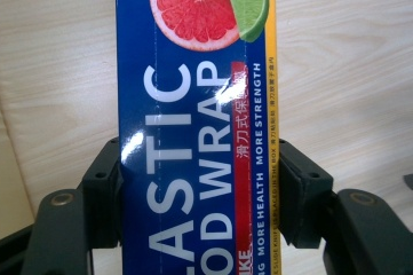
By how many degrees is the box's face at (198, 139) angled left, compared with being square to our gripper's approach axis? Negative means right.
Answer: -2
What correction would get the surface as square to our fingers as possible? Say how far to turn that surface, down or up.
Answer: Turn it down by 19 deg.
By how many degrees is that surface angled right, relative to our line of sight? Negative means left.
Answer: 8
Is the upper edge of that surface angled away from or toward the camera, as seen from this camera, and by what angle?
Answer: Away from the camera by 1 deg.
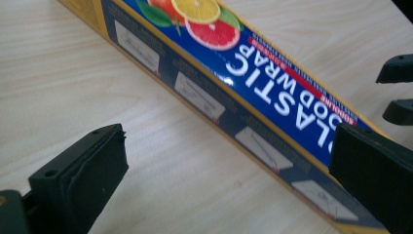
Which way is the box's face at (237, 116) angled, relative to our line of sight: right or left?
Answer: Left.
